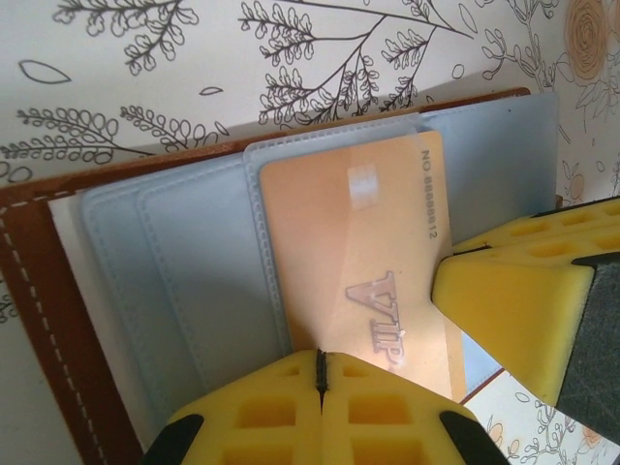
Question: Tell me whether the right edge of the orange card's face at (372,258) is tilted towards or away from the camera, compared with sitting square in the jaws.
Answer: away

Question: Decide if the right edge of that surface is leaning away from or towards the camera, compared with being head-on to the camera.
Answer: away

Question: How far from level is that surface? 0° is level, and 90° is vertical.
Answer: 5 degrees

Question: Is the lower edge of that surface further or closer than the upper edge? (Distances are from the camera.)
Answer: further

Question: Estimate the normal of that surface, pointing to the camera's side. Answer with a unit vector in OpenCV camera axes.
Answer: [0.46, 0.15, -0.88]

